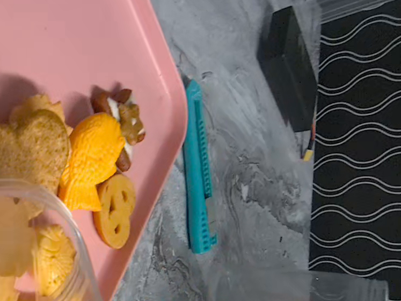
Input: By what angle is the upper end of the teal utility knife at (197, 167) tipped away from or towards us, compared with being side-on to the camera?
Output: 3 degrees away
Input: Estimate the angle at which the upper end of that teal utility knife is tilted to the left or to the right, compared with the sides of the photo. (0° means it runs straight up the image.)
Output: 2 degrees left
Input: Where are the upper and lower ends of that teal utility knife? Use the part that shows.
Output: (193, 75) and (201, 253)
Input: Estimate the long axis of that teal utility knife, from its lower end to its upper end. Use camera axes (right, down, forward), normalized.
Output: (-0.09, -0.99, 0.09)
